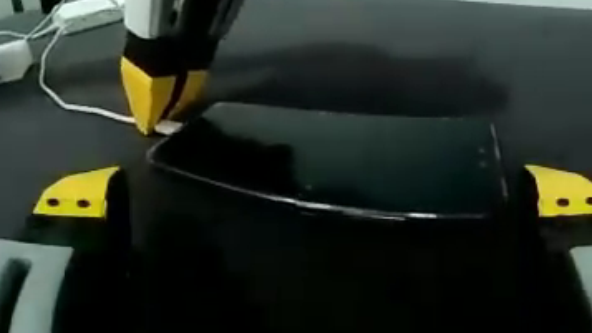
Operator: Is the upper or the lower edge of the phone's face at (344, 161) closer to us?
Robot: the lower edge
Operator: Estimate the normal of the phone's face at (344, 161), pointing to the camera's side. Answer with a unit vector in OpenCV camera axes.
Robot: x=-0.10, y=-0.77, z=-0.63
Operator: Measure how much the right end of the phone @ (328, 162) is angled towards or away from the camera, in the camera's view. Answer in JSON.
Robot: {"direction": "towards", "degrees": 16}
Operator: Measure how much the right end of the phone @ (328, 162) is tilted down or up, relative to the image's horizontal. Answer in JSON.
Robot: {"direction": "down", "degrees": 6}
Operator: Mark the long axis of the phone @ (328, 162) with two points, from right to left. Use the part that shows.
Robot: (506, 167) and (152, 130)
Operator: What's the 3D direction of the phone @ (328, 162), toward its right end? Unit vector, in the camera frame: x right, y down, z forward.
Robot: x=0.94, y=0.13, z=-0.30
